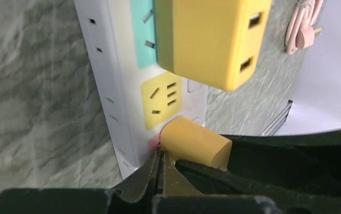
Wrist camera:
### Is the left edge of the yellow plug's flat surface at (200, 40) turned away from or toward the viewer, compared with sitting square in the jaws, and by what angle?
Away by 39 deg.

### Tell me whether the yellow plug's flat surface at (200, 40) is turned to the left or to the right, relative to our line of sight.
Left.

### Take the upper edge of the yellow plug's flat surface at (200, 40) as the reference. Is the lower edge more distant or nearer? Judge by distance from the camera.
More distant.

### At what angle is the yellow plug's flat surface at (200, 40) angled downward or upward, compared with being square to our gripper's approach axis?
Up by 9 deg.

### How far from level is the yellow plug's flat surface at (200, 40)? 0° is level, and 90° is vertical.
85 deg.

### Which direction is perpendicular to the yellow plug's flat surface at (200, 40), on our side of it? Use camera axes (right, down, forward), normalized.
[-0.63, 0.45, -0.63]

